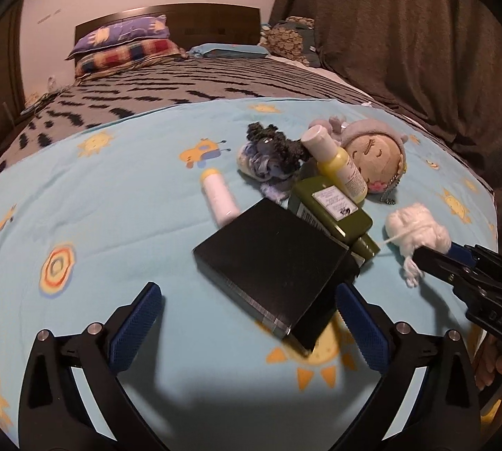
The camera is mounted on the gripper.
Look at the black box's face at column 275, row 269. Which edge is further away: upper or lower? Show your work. Normal (right, down, forward): (0.05, -0.66, -0.75)
Result: The upper edge.
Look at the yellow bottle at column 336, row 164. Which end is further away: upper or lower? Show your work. Ends: upper column 307, row 130; lower column 362, row 201
Axis, lower to upper (right, down, forward): (-0.72, -0.61, -0.34)
Result: The lower end.
